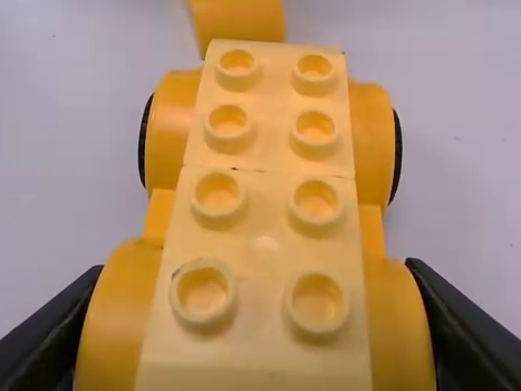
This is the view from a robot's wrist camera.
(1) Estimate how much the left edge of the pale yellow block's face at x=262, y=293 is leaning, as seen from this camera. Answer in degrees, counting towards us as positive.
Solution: 3
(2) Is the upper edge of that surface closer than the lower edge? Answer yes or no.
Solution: No.
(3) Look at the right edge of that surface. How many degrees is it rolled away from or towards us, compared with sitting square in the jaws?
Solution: 3 degrees away.
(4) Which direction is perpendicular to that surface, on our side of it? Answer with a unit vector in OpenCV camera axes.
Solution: x=0.04, y=-0.51, z=-0.86
